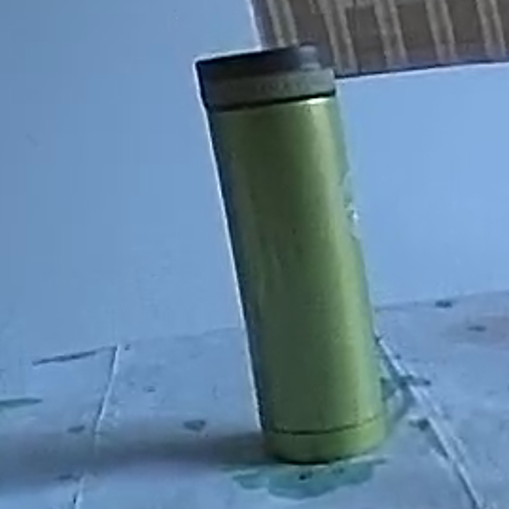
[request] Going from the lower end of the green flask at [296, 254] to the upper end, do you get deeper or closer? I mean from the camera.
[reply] Closer.
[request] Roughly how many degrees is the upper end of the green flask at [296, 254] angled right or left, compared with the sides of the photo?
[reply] Left by 11 degrees.
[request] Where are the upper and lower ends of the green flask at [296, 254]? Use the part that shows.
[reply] [251, 51] and [332, 460]
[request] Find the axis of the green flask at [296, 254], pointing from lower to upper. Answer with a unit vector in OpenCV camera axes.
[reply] x=-0.18, y=-0.97, z=-0.14
